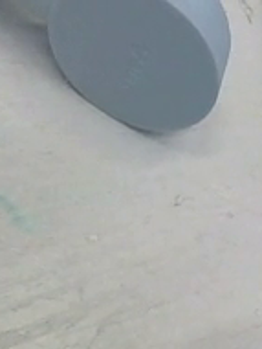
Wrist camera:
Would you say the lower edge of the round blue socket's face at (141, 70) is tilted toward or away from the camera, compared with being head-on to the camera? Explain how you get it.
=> Normal (right, down, forward): [-0.26, 0.70, -0.67]
Result: away
